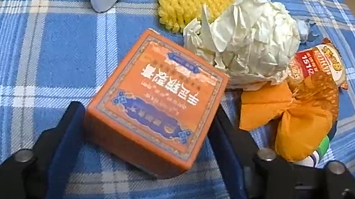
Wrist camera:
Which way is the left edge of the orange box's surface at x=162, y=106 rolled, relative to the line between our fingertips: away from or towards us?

towards us

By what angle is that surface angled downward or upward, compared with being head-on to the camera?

20 deg upward

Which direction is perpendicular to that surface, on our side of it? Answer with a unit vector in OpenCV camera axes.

[0.31, -0.36, -0.88]

